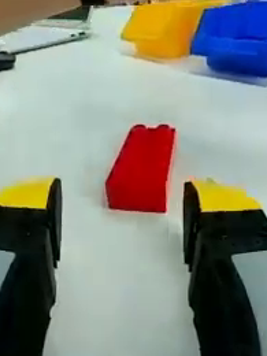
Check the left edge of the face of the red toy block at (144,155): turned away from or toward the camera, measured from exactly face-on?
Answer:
away from the camera
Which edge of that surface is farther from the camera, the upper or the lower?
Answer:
the upper edge
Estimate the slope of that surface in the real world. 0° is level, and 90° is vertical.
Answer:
1 degree
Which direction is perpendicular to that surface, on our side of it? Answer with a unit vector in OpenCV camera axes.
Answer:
x=-0.10, y=-0.78, z=-0.62
